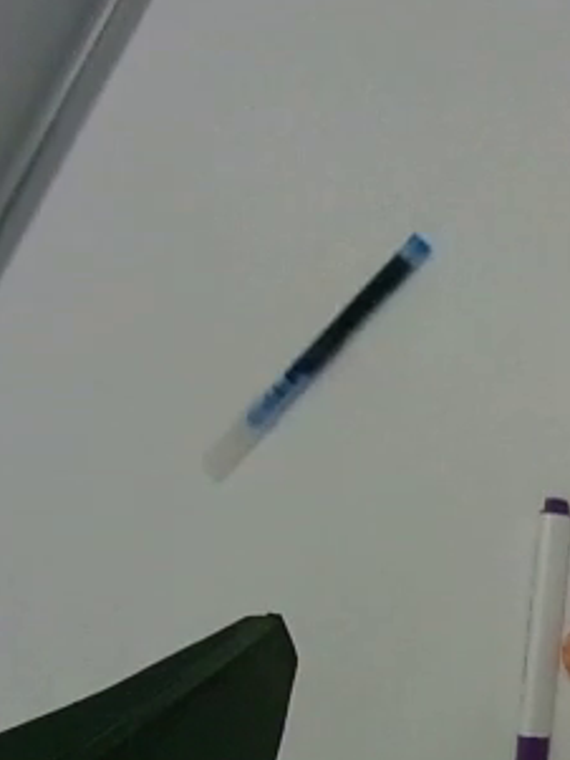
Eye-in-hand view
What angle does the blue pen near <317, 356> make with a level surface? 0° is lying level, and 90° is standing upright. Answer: 1 degree
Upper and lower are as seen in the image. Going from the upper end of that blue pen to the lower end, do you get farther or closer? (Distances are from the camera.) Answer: Farther
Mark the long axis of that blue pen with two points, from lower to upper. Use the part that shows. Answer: <208, 474> and <424, 240>
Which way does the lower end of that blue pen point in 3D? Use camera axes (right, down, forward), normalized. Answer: (-0.65, 0.73, 0.23)
